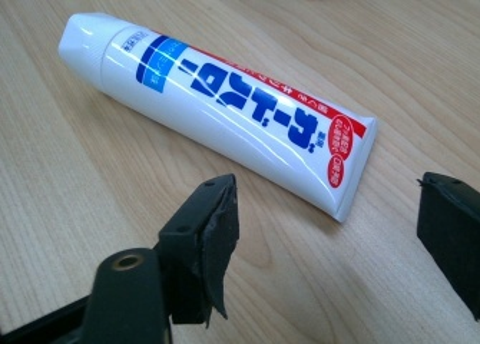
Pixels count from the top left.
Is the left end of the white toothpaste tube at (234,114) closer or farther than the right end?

Farther.

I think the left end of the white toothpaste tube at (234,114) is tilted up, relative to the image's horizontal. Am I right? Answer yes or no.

Yes.

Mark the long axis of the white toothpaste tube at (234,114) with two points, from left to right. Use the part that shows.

(64,32) and (366,177)

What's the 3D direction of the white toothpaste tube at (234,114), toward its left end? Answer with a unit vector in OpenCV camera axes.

(-0.89, -0.43, 0.17)

